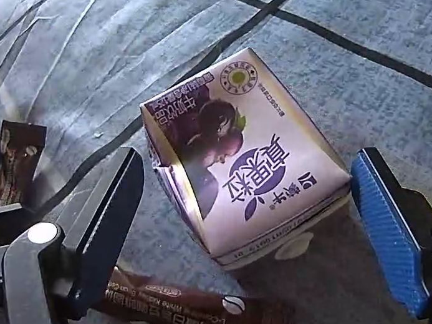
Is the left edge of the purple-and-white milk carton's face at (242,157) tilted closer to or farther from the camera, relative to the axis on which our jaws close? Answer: farther from the camera
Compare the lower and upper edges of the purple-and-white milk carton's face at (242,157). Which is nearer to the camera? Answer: the lower edge
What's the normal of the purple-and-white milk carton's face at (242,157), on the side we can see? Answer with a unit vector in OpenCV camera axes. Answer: x=-0.23, y=-0.44, z=-0.87
